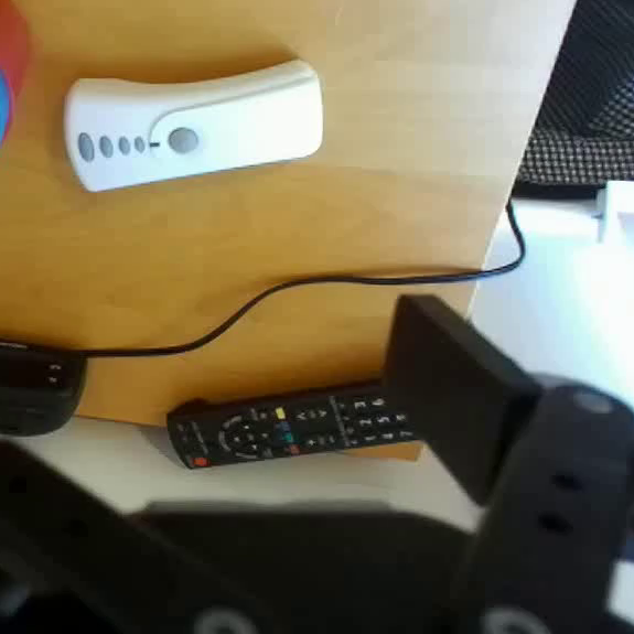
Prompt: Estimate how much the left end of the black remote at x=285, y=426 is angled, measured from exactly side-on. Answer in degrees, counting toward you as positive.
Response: -7

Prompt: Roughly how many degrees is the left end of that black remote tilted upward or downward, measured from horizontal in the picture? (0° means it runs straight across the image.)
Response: down by 9°

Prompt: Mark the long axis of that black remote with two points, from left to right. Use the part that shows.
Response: x=169, y=444 and x=410, y=407

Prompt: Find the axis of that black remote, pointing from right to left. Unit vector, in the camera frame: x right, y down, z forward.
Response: [-0.97, 0.22, 0.06]

